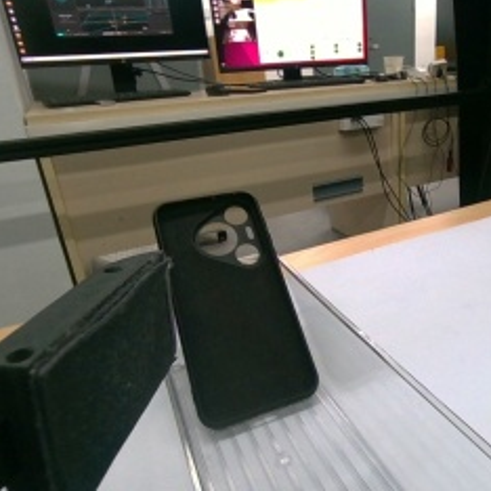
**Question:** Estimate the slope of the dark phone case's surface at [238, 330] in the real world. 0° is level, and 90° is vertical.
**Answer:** 41°

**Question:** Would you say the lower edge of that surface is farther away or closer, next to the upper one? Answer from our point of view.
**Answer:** closer

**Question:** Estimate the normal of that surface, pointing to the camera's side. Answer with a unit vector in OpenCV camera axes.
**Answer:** (0.05, -0.50, -0.86)

